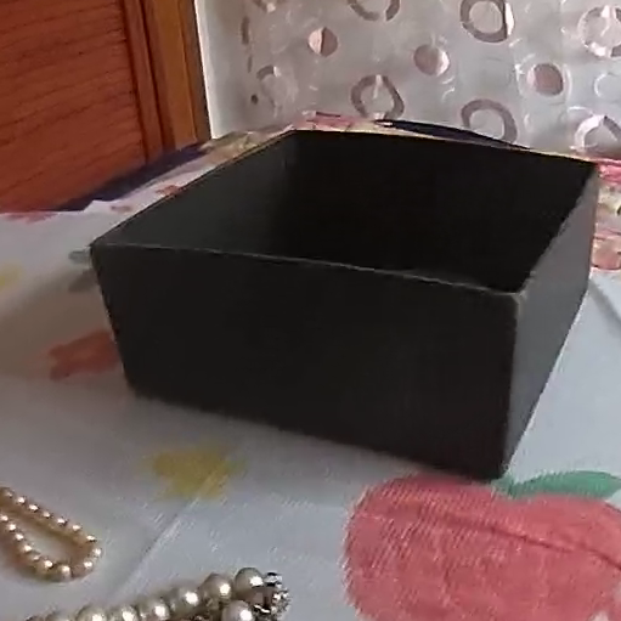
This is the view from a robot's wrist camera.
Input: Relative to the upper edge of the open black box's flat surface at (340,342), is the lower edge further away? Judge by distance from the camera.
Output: yep
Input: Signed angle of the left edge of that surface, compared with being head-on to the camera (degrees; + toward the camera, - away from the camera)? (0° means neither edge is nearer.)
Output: -29
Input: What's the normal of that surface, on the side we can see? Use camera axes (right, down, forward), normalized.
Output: [-0.45, 0.46, -0.77]
